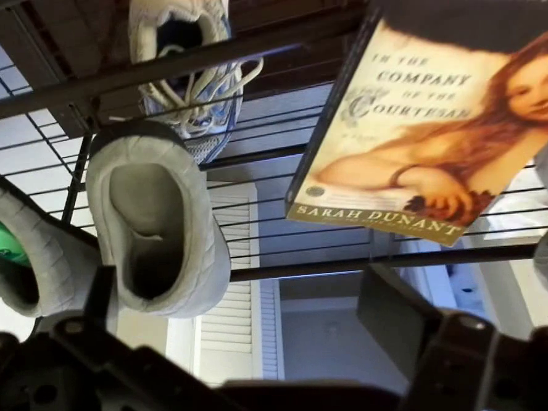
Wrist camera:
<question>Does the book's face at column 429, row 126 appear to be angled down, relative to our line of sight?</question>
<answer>Yes.</answer>
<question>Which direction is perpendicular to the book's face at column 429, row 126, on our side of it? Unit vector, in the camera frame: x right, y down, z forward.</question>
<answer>[0.03, 0.75, -0.66]</answer>
